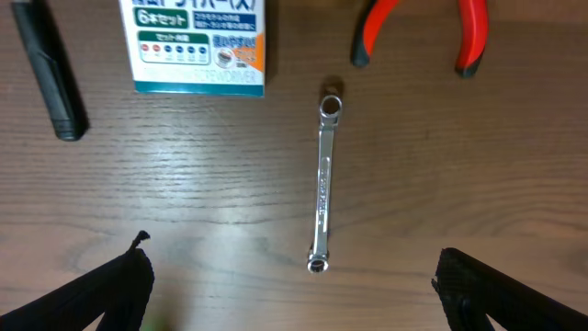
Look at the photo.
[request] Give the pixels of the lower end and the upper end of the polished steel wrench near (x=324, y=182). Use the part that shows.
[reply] (x=319, y=273) and (x=328, y=94)
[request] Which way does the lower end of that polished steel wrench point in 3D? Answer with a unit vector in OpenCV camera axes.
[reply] (-0.01, 0.92, 0.40)
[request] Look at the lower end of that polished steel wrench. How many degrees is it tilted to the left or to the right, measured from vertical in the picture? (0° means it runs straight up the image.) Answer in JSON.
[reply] {"direction": "left", "degrees": 3}
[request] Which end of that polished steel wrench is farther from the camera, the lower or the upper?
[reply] Lower
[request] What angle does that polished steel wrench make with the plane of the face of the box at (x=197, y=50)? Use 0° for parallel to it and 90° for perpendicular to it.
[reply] 6°
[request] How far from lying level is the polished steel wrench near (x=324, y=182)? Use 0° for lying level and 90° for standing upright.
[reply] 4°
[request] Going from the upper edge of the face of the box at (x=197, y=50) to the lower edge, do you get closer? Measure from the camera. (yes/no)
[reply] No
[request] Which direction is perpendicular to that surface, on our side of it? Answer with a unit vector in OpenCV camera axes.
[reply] (0.06, 0.49, -0.87)
